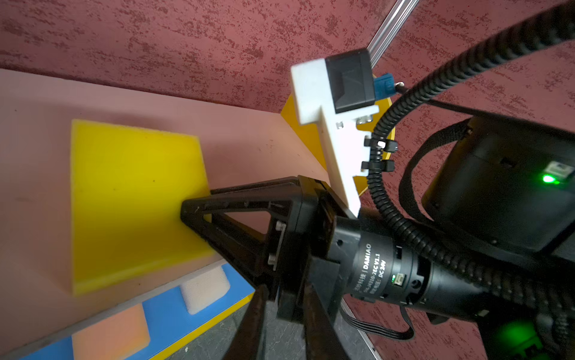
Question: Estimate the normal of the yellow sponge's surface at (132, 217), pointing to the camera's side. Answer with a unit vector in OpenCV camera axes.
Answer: [0.73, -0.31, -0.62]

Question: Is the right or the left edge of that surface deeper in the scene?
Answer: right

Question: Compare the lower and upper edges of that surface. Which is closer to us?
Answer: lower

